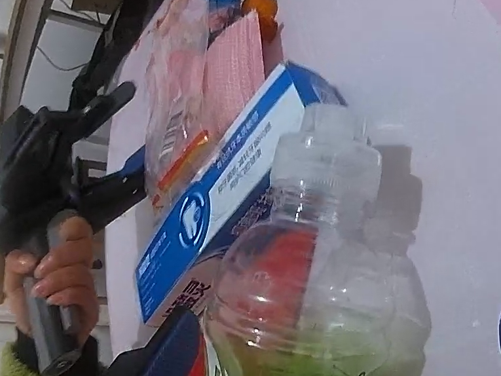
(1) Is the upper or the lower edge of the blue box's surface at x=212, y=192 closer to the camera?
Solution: lower
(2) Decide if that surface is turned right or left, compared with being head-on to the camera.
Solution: left
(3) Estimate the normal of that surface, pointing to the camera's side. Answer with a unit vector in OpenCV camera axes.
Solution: [-0.81, -0.16, -0.57]
